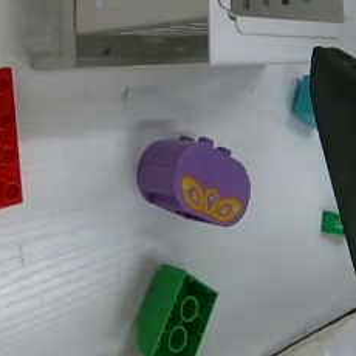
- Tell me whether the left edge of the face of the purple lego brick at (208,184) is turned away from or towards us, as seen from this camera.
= Towards us
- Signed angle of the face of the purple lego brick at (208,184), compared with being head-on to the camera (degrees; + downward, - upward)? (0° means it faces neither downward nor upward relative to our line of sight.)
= 8
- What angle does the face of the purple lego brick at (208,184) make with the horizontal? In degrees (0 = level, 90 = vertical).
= 2 deg
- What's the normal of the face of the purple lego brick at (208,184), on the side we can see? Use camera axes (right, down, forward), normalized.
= (0.65, 0.10, -0.75)
